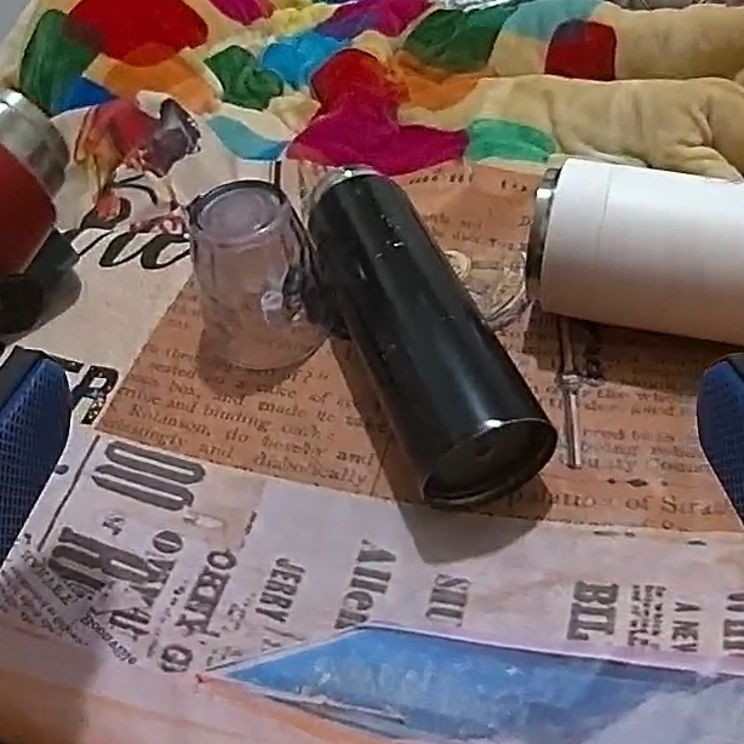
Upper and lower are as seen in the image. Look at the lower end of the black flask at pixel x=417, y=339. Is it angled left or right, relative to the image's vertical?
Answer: Right.
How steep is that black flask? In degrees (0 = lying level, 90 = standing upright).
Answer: 1°.
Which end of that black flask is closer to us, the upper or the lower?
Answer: Lower.
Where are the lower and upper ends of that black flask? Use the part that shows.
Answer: x=503, y=499 and x=332, y=177
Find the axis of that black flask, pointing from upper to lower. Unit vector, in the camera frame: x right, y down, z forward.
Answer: [0.32, 0.71, -0.63]
